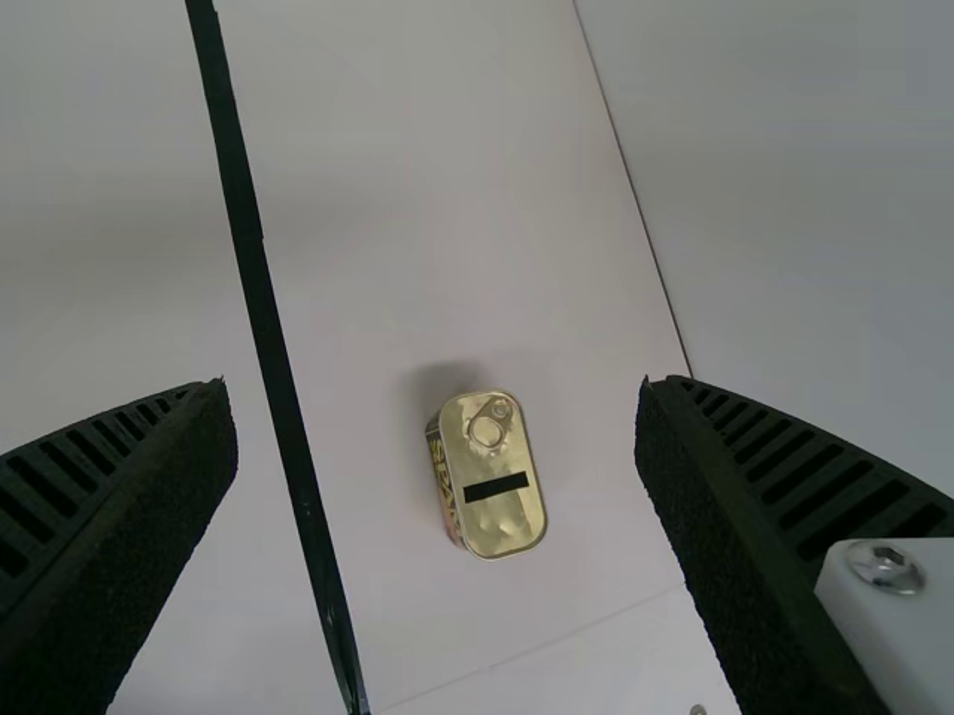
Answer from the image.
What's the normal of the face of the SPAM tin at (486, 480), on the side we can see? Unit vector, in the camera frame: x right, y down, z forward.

x=0.28, y=-0.22, z=-0.93

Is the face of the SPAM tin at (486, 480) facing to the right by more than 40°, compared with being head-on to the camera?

No.

